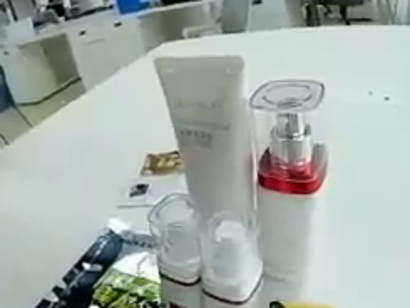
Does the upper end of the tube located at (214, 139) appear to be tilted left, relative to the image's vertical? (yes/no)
yes
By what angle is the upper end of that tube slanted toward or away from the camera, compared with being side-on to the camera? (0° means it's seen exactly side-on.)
toward the camera by 20 degrees
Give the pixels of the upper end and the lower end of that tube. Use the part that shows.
(193, 48) and (228, 232)
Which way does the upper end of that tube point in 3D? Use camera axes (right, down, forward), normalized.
x=-0.18, y=-0.92, z=-0.35
